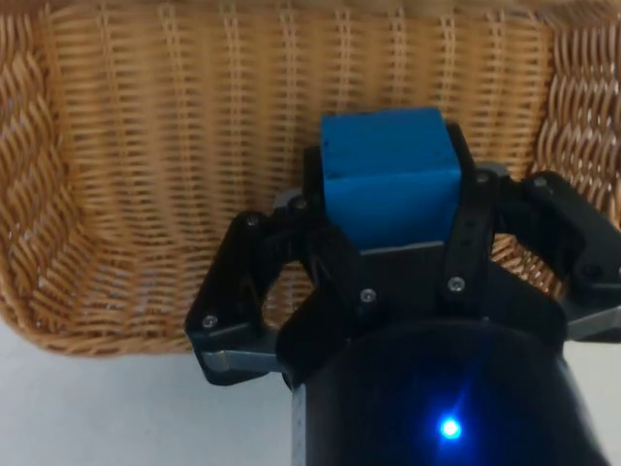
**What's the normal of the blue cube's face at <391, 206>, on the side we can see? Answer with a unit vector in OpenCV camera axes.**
x=-0.02, y=0.61, z=-0.79

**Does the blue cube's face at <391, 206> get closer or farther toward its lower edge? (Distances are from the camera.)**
farther

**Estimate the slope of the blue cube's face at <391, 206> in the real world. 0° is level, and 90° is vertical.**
6 deg

